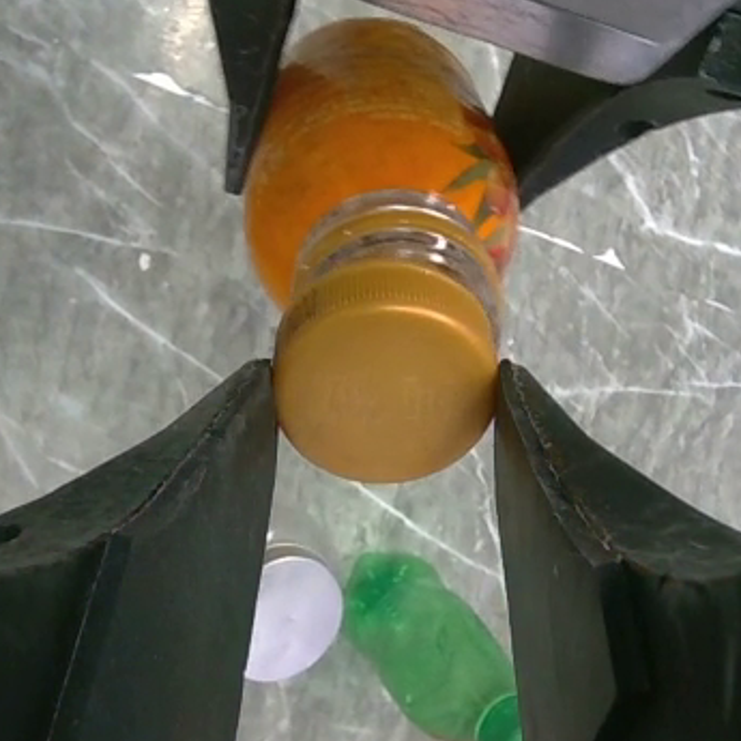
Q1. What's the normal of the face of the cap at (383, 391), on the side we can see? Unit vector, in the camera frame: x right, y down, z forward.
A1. x=0.02, y=0.58, z=-0.81

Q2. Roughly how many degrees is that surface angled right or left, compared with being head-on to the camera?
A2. Right by 3°.

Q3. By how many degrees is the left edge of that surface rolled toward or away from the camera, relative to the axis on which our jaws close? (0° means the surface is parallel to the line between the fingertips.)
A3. Toward the camera by 4°.

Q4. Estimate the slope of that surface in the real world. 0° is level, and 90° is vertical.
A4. 31°.

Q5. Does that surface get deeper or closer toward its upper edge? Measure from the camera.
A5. Closer.

